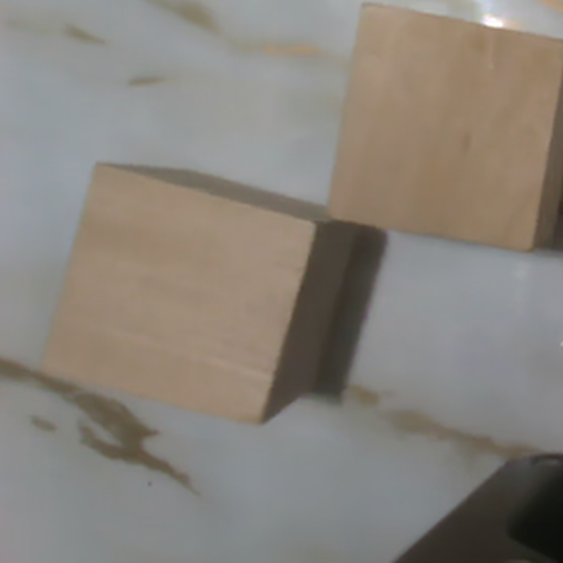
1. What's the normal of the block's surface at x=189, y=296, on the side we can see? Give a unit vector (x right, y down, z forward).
[-0.32, 0.12, -0.94]
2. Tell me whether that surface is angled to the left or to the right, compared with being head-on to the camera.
to the left
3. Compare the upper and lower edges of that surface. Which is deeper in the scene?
the lower edge
